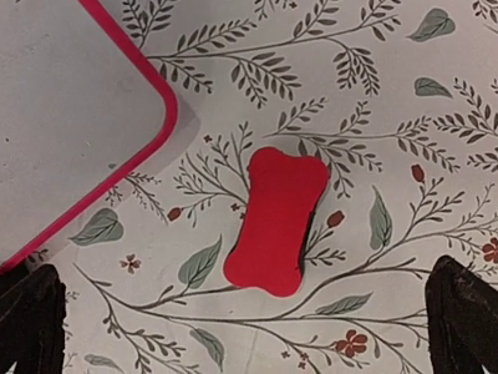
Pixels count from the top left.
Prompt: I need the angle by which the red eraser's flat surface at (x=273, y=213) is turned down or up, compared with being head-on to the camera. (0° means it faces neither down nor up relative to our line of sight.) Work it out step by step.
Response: Normal (right, down, forward): (-0.13, -0.11, -0.99)
Result: up by 2°

